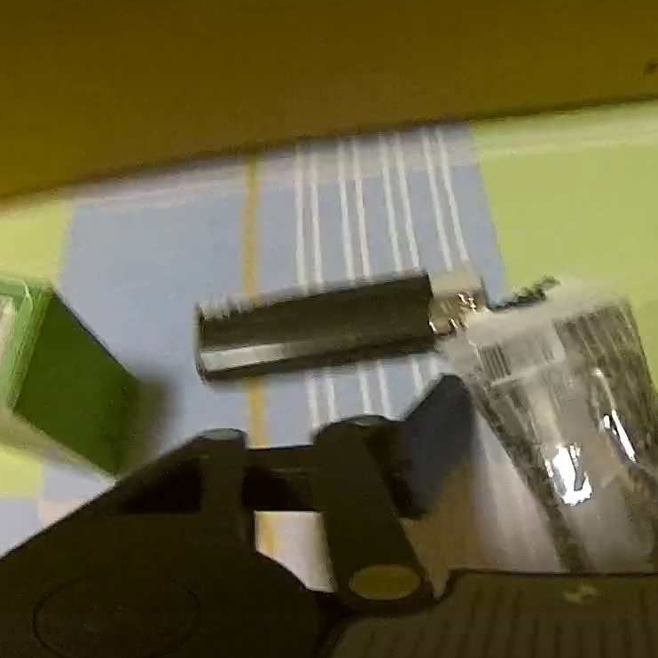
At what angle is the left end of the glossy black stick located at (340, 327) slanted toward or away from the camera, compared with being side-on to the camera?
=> 2 degrees away
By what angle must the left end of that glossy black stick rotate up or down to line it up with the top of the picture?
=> turn it 10 degrees up
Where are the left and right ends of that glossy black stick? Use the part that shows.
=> (194, 352) and (487, 299)
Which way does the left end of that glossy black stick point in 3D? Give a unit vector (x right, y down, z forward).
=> (-0.98, 0.18, 0.06)
